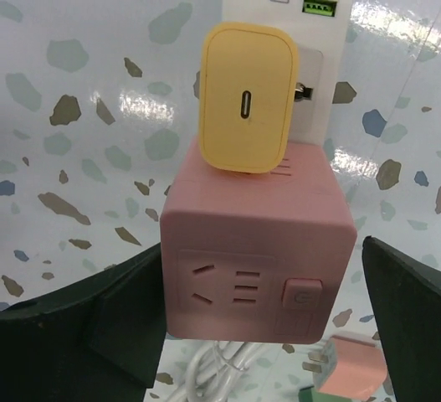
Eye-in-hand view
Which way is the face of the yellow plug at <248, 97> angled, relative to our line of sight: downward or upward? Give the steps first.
Normal (right, down, forward): x=-0.14, y=0.44, z=-0.89
Result: down
